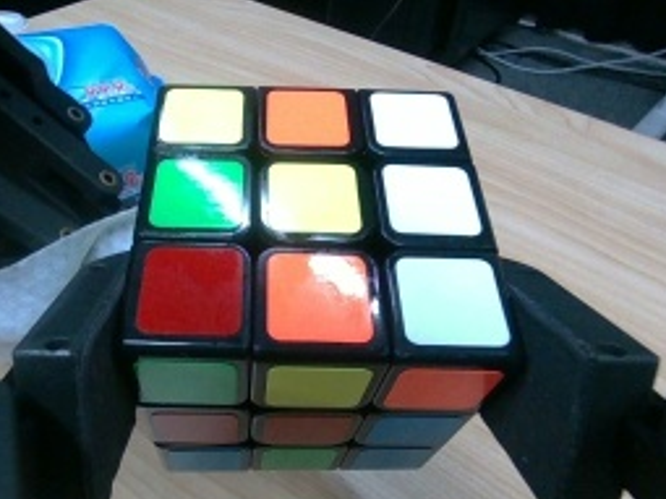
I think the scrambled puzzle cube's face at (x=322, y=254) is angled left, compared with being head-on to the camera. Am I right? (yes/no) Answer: no
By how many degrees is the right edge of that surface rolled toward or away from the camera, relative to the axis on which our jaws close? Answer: away from the camera by 2°
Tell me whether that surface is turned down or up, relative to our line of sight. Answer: up
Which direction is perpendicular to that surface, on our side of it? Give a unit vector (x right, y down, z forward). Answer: x=0.17, y=-0.55, z=-0.82
